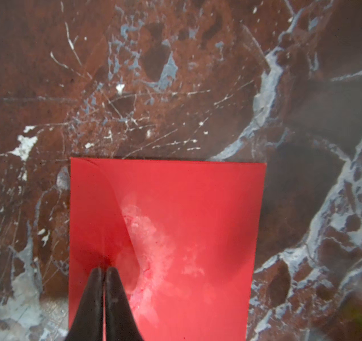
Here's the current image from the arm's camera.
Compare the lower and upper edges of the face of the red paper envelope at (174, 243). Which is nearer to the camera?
upper
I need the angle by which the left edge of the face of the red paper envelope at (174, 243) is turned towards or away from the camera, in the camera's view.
32 degrees towards
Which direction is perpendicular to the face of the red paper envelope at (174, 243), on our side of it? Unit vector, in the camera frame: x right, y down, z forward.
x=0.53, y=0.10, z=-0.84
